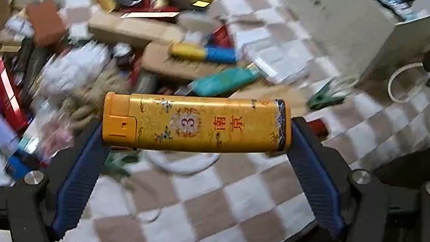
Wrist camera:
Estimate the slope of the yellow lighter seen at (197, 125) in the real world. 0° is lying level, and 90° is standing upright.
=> 3 degrees
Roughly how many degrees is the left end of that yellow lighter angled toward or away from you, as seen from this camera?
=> 3 degrees toward me
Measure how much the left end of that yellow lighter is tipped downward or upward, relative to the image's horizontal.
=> 3 degrees upward
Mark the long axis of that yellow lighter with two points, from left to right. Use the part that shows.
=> (102, 118) and (291, 126)
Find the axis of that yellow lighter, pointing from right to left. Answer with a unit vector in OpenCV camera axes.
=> x=-0.99, y=-0.04, z=-0.11
